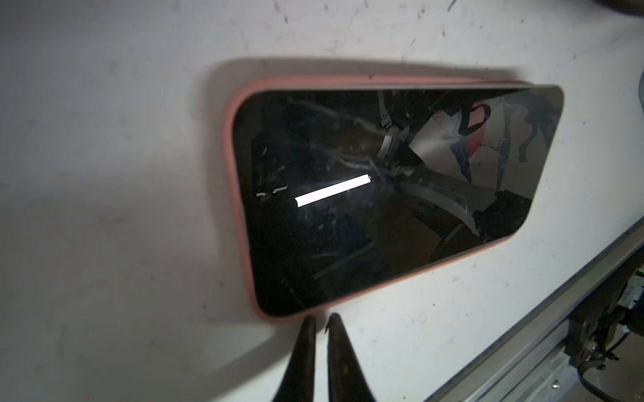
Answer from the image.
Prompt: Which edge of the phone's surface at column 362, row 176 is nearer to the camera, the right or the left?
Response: the left edge

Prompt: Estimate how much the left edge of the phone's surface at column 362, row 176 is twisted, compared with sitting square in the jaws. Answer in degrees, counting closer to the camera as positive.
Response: 21

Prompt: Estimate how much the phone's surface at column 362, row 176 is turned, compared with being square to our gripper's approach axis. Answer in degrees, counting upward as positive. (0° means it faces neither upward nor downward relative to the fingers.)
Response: 6

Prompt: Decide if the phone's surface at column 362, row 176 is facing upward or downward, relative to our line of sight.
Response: downward

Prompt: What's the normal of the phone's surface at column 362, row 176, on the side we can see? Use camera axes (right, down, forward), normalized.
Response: (0.37, 0.34, -0.86)

